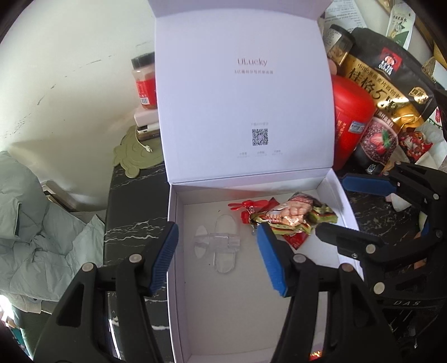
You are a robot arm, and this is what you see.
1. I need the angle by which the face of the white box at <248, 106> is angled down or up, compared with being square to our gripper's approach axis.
3 degrees down
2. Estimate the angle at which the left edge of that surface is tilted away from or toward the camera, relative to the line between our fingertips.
1 degree toward the camera
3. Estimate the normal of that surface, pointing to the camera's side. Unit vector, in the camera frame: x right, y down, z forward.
[0.06, 0.33, -0.94]
